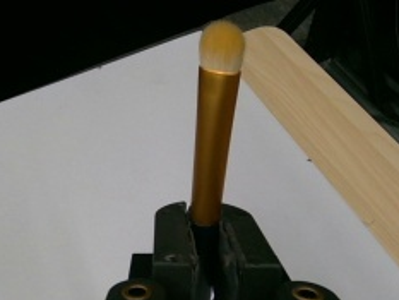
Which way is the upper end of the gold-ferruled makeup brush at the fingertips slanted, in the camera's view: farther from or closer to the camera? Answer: Closer to the camera
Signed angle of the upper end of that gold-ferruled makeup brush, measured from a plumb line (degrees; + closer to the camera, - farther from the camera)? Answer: -30
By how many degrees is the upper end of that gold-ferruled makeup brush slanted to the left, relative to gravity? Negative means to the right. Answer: -1
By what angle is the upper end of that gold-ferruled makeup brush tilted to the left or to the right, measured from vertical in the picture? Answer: 6° to the right
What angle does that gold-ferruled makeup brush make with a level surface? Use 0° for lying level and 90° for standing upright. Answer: 60°
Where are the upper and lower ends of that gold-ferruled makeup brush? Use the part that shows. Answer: column 227, row 21 and column 204, row 226
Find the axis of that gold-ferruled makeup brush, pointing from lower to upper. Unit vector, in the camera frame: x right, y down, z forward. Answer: [0.08, -0.92, -0.39]
